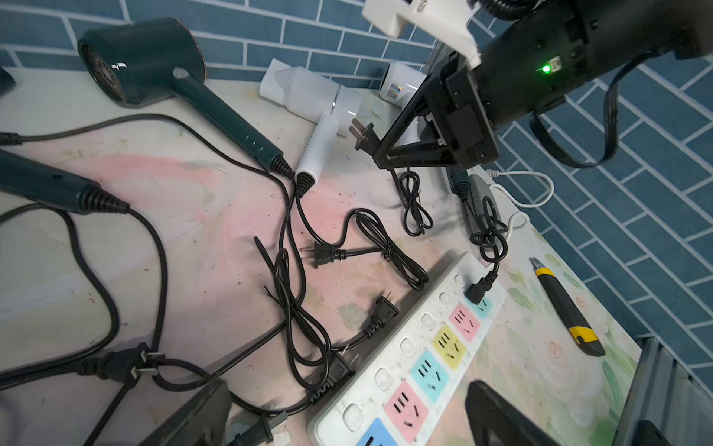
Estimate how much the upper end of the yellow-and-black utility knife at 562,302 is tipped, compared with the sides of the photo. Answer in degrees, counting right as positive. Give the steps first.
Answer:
Ends: upper 532,256; lower 598,356
Result: -33
